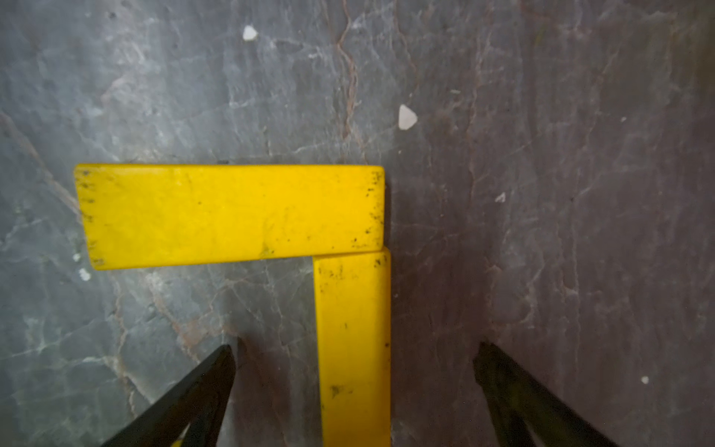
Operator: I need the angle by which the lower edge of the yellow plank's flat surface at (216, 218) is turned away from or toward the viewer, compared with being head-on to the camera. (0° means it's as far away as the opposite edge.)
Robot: 11 deg away.
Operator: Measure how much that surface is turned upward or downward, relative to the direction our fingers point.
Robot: 15 deg up.
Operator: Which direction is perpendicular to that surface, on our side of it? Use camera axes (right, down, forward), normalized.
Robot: (0.27, 0.21, -0.94)
